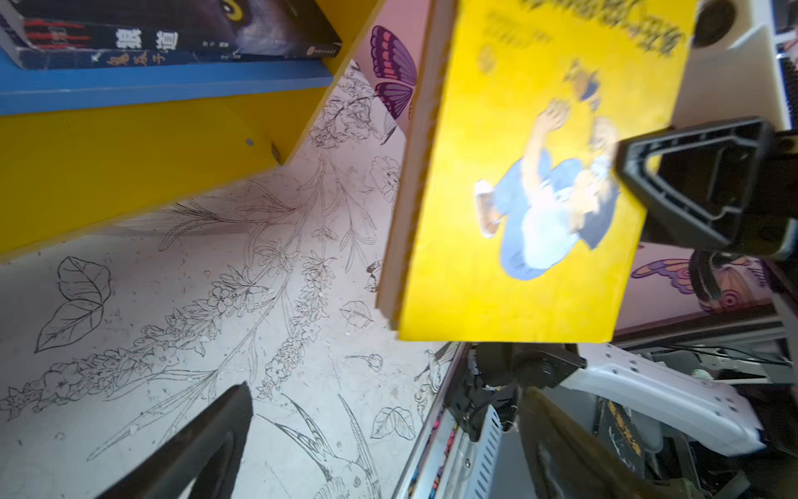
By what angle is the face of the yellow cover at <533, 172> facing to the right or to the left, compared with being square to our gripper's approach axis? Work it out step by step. Normal (right, down, forward): [0.34, 0.19, -0.92]
Fingers: [-0.06, -0.46, 0.88]
Result: 16 deg to the right
